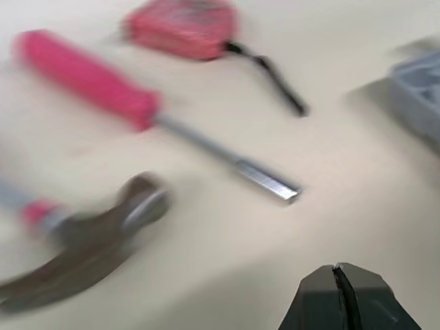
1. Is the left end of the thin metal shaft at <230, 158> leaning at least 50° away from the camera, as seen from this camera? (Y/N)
N
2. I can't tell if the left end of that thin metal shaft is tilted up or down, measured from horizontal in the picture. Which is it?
Up.
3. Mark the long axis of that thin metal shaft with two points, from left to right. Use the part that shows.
<156, 114> and <298, 197>
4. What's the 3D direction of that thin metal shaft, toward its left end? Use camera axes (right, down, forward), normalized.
x=-0.75, y=-0.44, z=0.49
